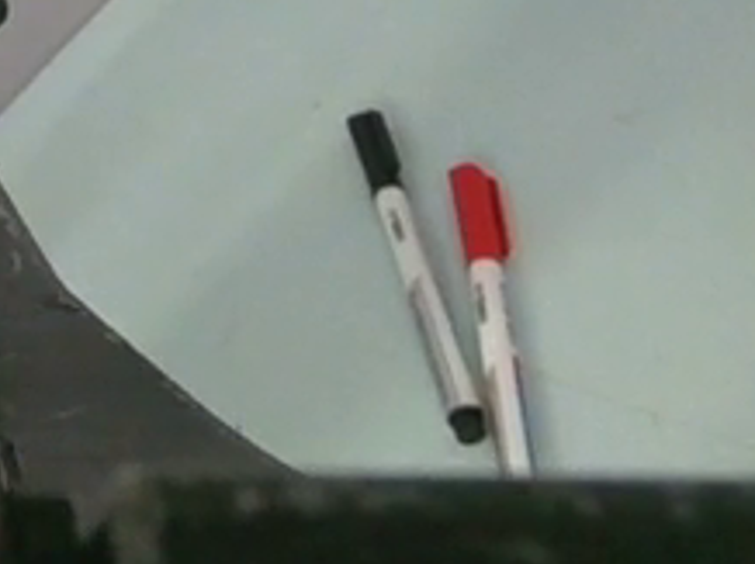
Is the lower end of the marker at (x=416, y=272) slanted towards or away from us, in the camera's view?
towards us

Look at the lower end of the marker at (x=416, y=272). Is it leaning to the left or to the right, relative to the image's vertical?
to the right

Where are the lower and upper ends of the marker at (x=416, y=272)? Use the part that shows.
(x=473, y=442) and (x=361, y=111)

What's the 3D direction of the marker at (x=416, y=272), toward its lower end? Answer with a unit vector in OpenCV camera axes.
[0.20, 0.72, -0.67]

